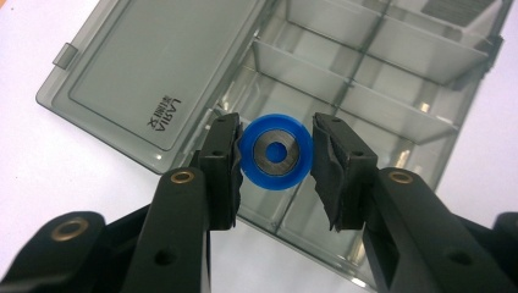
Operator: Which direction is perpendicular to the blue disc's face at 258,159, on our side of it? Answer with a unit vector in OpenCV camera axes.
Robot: [-0.01, 0.13, -0.99]
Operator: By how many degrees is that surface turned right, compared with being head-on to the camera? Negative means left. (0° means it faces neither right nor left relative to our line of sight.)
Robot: -1
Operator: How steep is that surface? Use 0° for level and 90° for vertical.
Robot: 19°
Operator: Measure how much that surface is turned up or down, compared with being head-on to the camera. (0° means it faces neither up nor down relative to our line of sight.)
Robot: down by 10°
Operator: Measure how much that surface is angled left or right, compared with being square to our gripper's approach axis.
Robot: left by 1°
